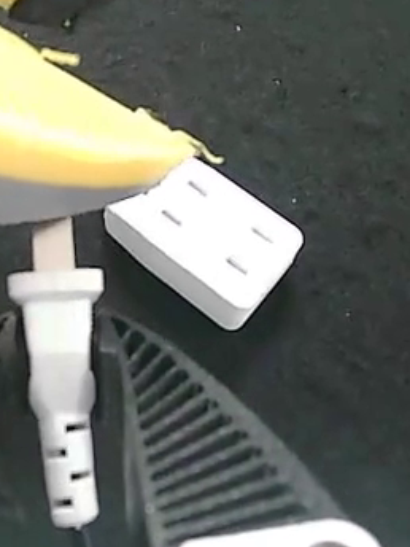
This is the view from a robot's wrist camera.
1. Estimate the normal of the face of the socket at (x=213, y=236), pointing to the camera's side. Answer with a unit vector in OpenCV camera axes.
(0.17, -0.33, -0.93)
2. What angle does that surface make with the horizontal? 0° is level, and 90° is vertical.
4°.
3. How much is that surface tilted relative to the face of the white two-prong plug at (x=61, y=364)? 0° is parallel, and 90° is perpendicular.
31°.
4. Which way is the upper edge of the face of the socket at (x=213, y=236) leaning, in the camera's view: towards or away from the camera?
Away.
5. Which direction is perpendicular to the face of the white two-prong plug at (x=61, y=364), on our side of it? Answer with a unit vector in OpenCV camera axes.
(0.20, 0.21, -0.96)
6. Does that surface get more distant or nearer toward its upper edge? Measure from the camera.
Nearer.
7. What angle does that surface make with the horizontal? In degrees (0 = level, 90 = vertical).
34°.
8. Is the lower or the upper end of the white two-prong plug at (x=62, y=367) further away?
Lower.
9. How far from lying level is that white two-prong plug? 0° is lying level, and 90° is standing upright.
33°.
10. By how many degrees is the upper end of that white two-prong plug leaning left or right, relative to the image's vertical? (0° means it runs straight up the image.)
3° left.
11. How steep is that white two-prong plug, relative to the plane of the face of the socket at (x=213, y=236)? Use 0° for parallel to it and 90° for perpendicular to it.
30°.
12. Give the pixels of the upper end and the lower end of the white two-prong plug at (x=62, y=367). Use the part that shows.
(x=54, y=221) and (x=71, y=529)
